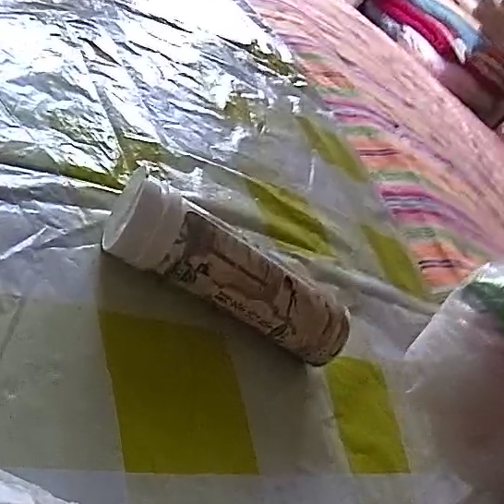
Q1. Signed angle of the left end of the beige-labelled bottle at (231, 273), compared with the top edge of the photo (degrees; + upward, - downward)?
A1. 32

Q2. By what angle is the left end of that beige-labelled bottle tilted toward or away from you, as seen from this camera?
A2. Toward me by 27 deg

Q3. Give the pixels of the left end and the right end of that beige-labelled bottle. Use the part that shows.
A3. (114, 207) and (342, 348)

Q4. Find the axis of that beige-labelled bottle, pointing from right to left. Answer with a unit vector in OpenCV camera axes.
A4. [-0.77, -0.46, -0.44]

